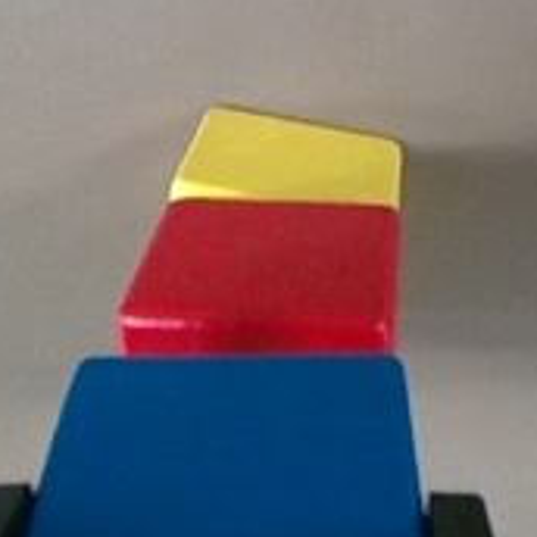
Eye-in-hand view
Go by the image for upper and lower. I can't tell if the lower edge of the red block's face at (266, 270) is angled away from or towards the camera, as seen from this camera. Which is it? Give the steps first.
Normal (right, down, forward): x=0.00, y=-0.86, z=-0.50
Result: towards the camera
